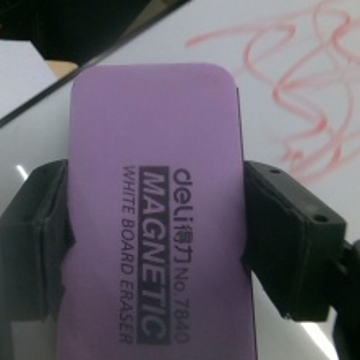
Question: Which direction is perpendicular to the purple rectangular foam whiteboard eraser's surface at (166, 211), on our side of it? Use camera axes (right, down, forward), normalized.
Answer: x=0.12, y=-0.08, z=-0.99

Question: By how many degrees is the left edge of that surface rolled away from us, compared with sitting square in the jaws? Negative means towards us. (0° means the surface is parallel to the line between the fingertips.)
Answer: 3

